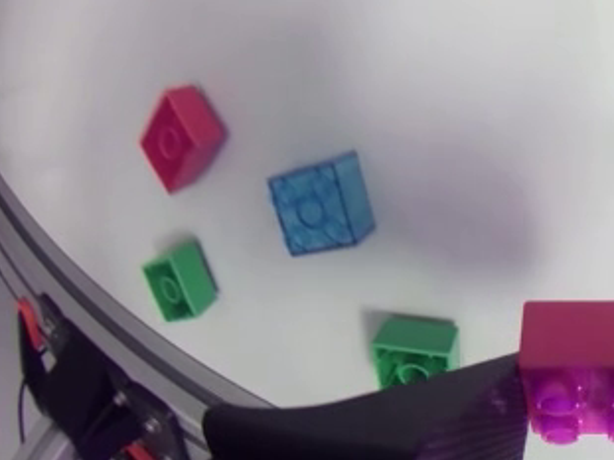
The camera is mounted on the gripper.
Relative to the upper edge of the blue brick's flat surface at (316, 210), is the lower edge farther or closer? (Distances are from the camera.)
farther
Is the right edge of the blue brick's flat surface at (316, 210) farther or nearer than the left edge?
nearer
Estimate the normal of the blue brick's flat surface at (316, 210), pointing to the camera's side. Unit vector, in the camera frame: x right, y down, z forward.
[-0.49, 0.34, -0.81]
